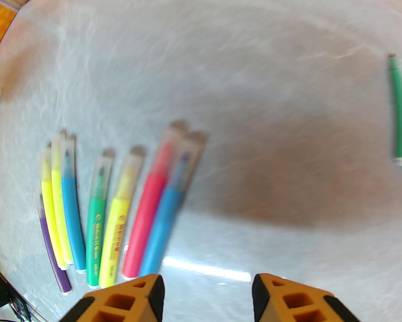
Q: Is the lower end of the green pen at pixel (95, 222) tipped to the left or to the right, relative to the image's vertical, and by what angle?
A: to the left by 4°
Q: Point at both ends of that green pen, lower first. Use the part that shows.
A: (93, 288) and (104, 155)
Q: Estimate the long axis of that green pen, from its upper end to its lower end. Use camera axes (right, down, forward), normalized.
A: (-0.19, 0.98, -0.06)
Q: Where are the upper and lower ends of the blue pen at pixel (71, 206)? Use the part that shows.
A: (68, 138) and (83, 273)
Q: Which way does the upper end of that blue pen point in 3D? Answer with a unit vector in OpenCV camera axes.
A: (-0.08, -0.99, 0.09)
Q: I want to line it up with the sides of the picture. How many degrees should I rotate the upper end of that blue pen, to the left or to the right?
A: turn it to the right by 6°
